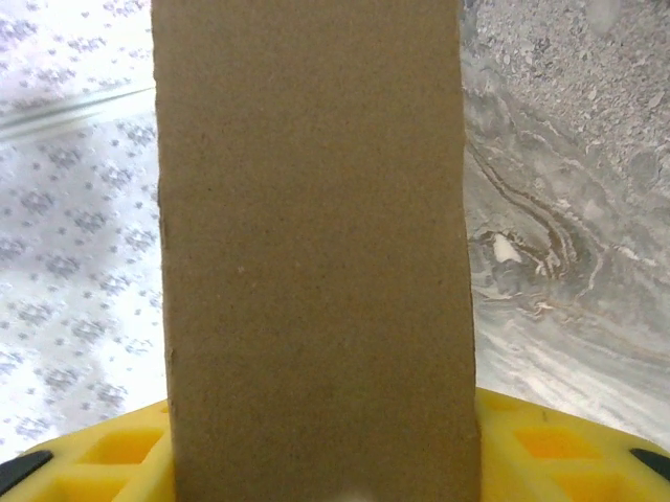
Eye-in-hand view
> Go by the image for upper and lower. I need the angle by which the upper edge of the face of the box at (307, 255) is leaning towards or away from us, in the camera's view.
3 degrees towards
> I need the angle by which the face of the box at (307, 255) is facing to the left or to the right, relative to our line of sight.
0 degrees
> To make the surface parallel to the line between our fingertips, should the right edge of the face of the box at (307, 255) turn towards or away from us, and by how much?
Turn it 4 degrees towards us
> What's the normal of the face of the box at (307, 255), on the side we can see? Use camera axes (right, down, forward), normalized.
(0.07, 0.04, -1.00)
